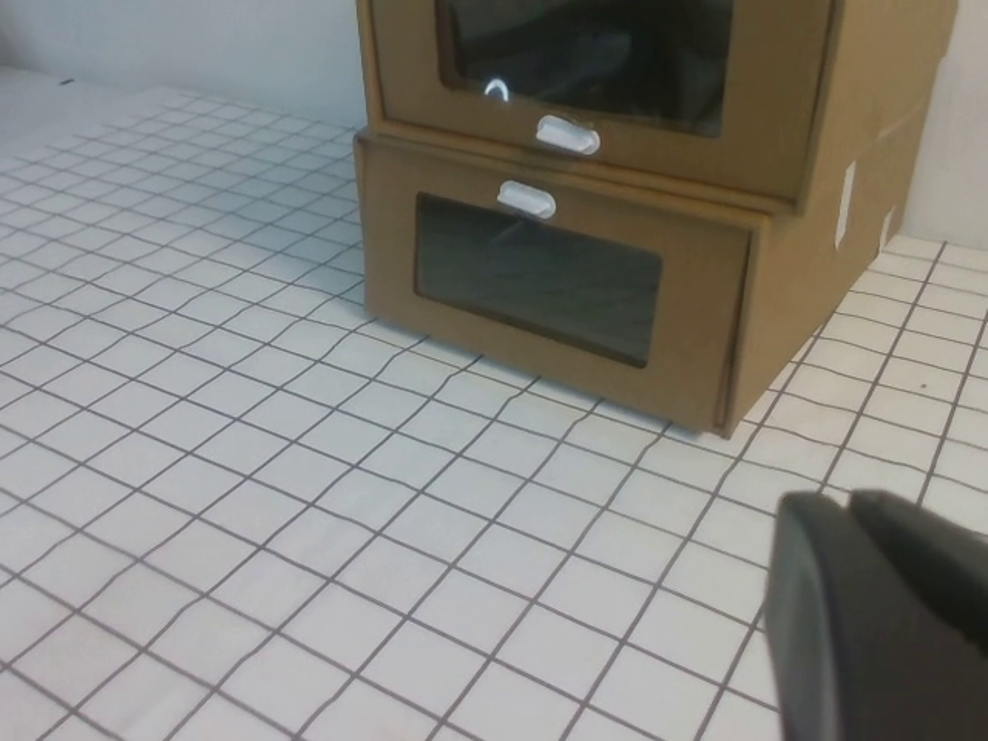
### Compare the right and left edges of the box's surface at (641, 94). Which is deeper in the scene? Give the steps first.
Normal (right, down, forward): (-0.55, 0.50, -0.67)
Result: left

